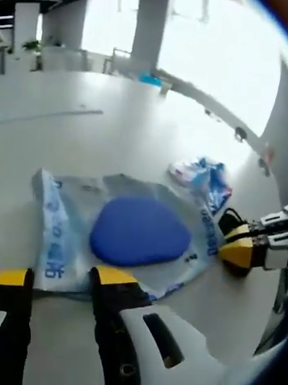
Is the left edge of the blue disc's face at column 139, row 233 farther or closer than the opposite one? Closer
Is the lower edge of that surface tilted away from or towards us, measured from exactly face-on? Towards
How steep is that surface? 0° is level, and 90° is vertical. 3 degrees
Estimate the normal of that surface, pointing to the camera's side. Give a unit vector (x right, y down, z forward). x=0.45, y=-0.62, z=-0.64
